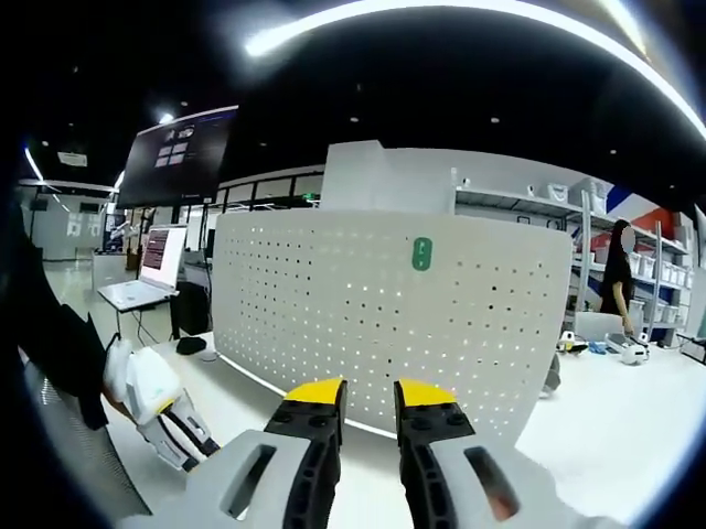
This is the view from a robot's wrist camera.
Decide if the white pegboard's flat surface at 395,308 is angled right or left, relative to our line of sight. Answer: left
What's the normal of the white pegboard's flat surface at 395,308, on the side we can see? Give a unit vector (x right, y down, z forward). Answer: (-0.43, 0.00, -0.90)
